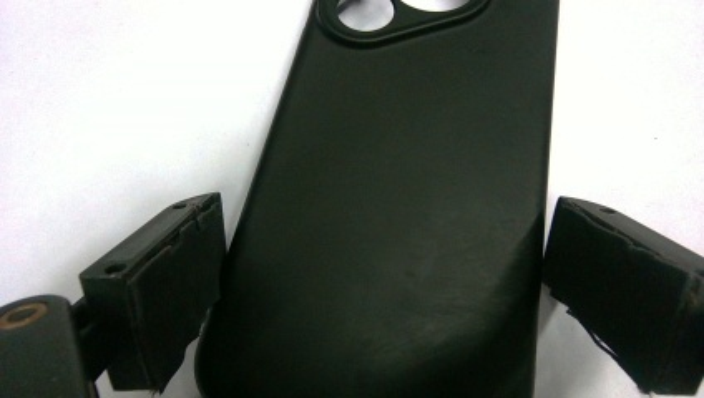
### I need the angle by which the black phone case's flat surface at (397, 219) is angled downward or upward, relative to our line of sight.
12 deg upward

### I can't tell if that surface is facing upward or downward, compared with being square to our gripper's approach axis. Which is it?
upward

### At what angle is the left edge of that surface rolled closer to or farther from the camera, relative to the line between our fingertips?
3 deg farther from the camera

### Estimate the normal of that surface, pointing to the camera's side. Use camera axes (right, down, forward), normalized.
[-0.06, -0.26, -0.96]

